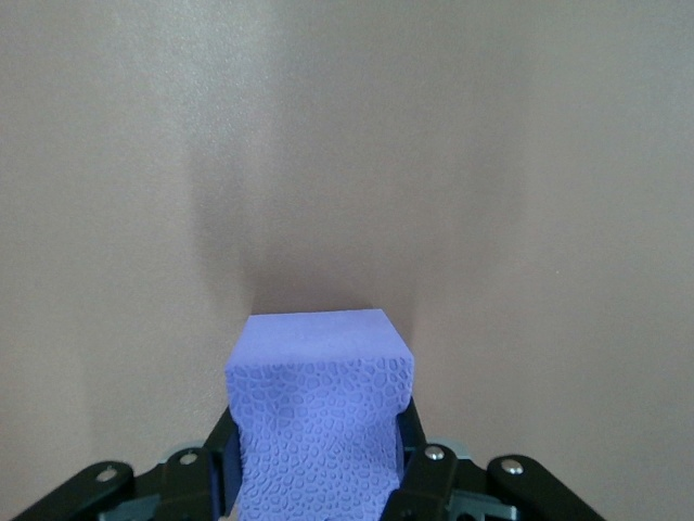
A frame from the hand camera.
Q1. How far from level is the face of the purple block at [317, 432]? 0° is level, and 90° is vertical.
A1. 3 degrees

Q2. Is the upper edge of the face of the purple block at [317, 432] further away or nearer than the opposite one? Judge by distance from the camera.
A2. nearer

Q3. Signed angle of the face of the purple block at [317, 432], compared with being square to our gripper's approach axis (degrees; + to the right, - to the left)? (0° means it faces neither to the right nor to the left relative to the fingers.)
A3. 4

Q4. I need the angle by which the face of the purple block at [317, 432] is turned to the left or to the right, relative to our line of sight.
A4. 0 degrees

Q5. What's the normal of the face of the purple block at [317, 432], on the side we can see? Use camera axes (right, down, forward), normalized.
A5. (0.07, 0.10, -0.99)

